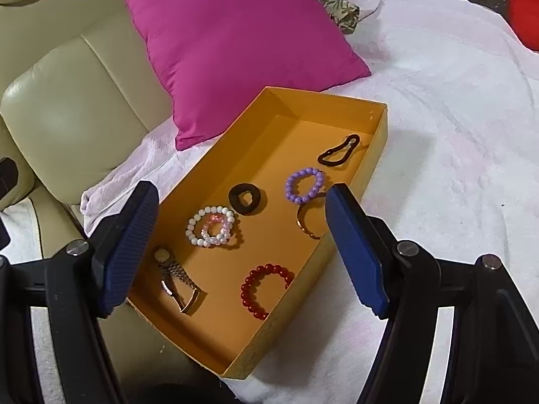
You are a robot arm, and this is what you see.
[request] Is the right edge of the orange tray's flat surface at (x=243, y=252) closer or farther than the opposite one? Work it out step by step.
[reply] Normal (right, down, forward): [-0.23, -0.55, -0.80]
Result: Closer.
